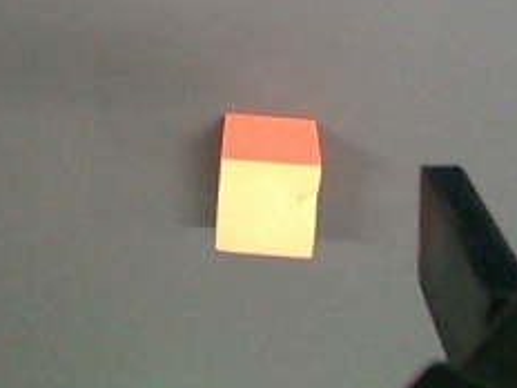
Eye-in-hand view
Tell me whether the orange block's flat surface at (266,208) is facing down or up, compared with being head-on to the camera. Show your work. Normal (right, down, forward): [-0.02, 0.51, -0.86]
Result: Down.
